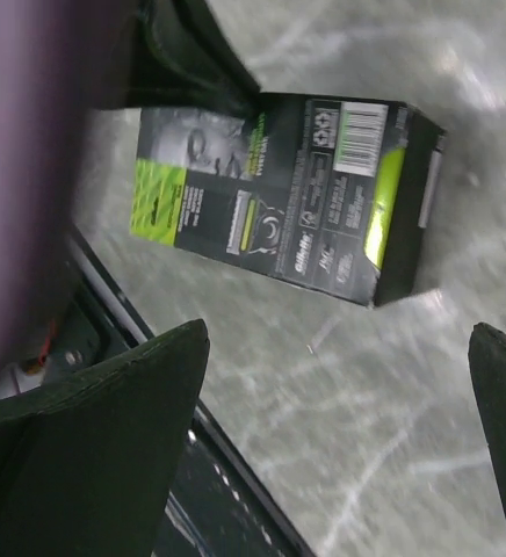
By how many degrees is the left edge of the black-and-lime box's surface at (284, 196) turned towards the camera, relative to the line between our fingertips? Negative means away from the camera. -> -27
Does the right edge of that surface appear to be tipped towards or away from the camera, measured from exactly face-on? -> Towards.
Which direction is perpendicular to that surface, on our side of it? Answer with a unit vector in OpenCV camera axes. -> x=-0.65, y=0.10, z=-0.76
